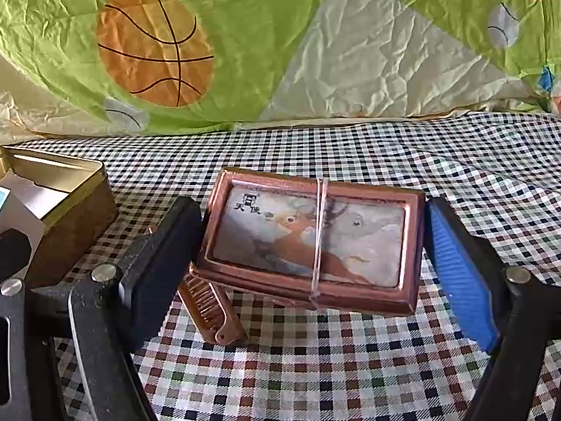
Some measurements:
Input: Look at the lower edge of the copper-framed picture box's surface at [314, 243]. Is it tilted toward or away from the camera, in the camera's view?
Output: Toward the camera
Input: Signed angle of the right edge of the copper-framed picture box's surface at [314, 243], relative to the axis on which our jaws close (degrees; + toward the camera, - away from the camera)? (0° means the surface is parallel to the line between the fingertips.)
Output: 6
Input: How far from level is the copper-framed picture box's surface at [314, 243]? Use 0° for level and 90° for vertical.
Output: 33 deg
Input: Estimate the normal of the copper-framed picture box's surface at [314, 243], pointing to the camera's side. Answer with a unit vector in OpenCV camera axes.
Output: [-0.17, -0.37, -0.92]
